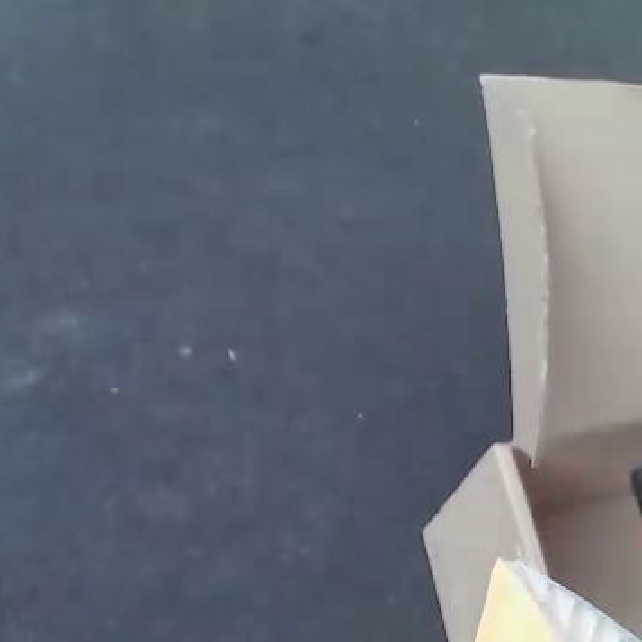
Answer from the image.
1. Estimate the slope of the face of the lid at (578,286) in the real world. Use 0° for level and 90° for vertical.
35°
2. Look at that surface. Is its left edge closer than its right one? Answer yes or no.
Yes
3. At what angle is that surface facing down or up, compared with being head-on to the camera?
Down by 1°
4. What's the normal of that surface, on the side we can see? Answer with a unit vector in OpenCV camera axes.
(0.30, 0.05, -0.95)
